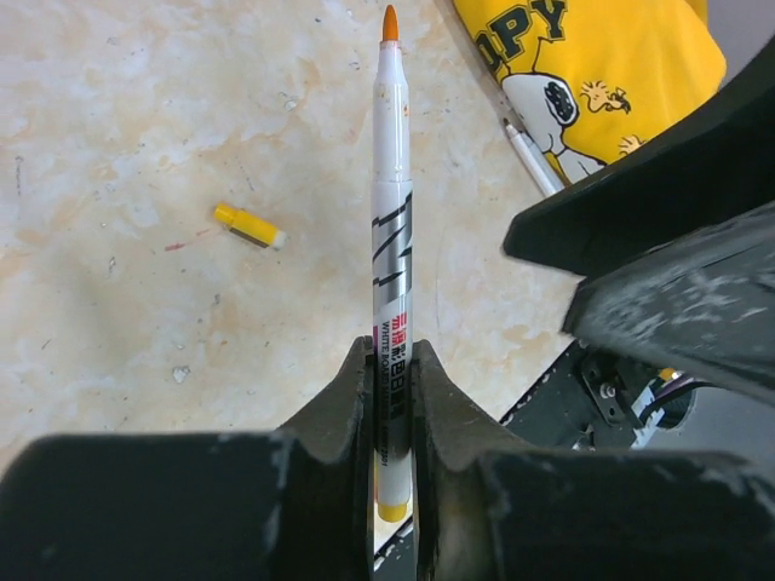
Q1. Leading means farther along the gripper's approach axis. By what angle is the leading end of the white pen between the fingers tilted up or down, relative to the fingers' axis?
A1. 56 degrees up

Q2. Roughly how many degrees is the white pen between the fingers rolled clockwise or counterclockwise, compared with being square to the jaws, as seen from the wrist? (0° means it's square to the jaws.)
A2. 1 degree clockwise

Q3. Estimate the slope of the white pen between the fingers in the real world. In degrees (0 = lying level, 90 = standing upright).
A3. 18 degrees

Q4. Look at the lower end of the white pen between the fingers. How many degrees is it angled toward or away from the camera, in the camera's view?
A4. 18 degrees away

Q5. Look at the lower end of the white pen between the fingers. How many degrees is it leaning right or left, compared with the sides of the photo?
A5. 0 degrees

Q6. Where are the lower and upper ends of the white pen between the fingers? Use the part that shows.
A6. (x=392, y=521) and (x=392, y=6)

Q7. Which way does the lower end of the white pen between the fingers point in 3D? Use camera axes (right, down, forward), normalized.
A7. (0.00, 0.96, 0.28)

